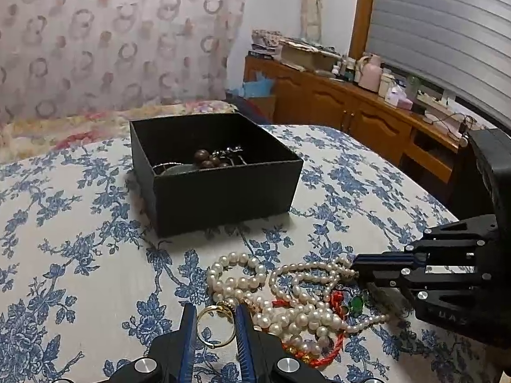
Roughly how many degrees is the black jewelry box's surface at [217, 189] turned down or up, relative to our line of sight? Down by 36 degrees.
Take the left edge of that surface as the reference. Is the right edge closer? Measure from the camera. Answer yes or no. No.
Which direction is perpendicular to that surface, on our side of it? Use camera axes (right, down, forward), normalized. (0.47, 0.55, -0.69)
